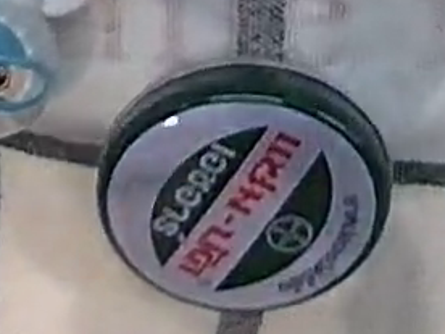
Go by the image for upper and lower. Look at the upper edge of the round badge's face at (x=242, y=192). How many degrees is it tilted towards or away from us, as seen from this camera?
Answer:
28° towards
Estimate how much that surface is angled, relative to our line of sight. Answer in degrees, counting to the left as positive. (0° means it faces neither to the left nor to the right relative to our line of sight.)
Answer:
3
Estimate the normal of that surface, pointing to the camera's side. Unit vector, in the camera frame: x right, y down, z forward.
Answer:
(-0.06, 0.44, -0.90)
